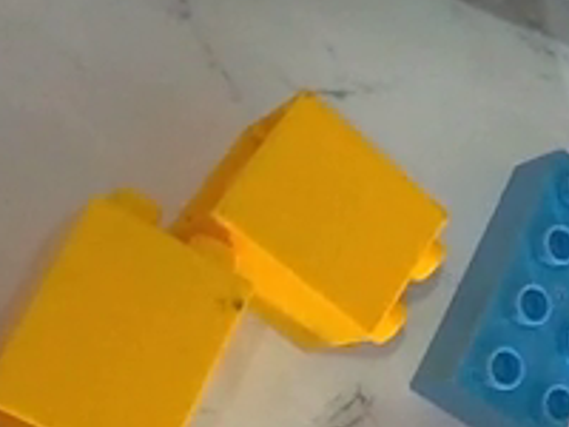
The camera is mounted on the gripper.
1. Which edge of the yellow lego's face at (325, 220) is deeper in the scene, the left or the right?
The right edge
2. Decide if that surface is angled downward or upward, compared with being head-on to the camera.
Upward
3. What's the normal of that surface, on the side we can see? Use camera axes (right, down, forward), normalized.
(0.38, -0.19, -0.90)
